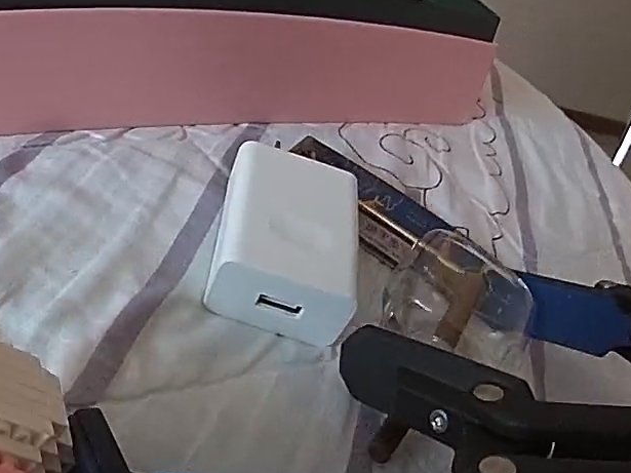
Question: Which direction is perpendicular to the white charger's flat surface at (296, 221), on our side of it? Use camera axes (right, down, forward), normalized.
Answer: x=0.35, y=-0.65, z=-0.68

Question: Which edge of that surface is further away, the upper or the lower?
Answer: The upper edge.

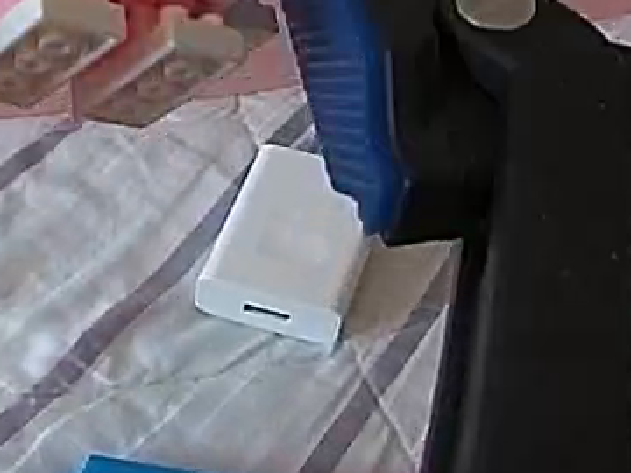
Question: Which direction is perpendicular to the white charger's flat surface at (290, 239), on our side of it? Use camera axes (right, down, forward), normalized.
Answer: x=0.05, y=-0.49, z=-0.87

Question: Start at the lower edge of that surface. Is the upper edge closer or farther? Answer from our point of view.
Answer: Farther.

